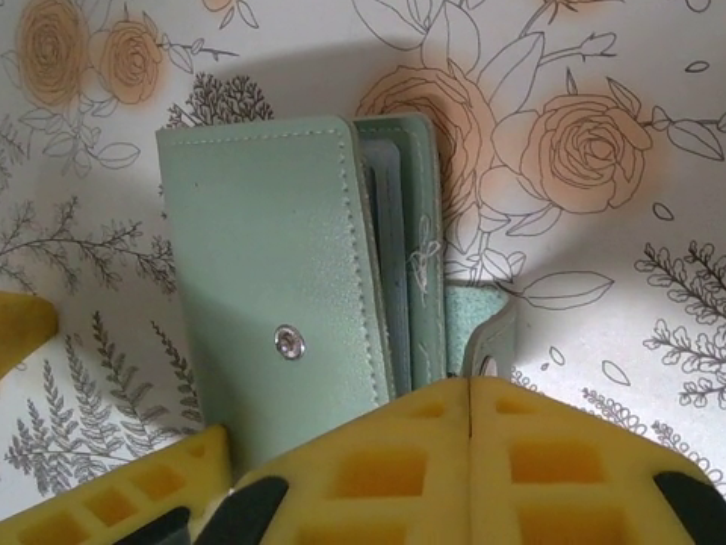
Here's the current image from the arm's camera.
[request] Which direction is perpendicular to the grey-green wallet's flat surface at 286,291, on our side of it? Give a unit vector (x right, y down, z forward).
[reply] [-0.63, 0.32, -0.71]
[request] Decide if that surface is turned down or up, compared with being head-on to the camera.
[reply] down
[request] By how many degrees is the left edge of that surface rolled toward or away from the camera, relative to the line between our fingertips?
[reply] away from the camera by 31°
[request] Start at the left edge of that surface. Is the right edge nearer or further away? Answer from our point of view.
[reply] nearer
